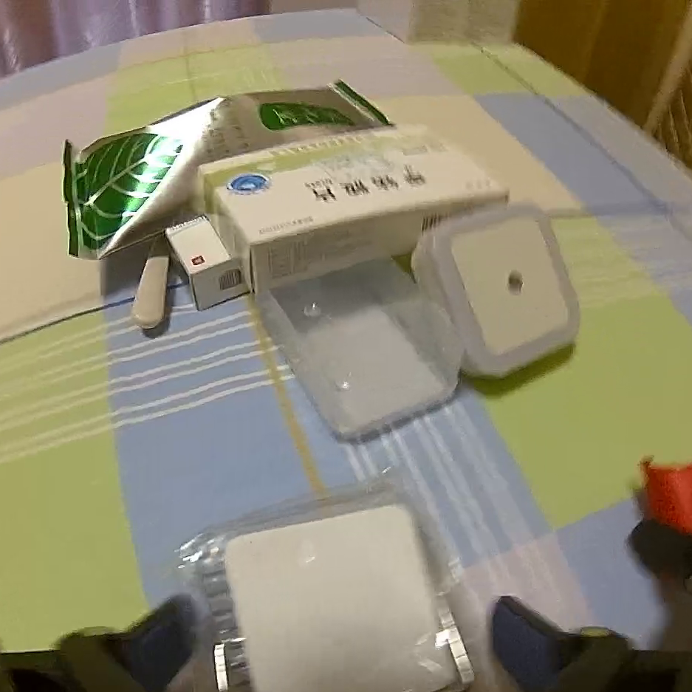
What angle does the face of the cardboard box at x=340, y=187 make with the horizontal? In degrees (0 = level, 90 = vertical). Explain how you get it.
Normal (right, down, forward): (0.06, -0.67, -0.74)
Up: (0.05, -0.65, -0.76)
Result: 2 degrees
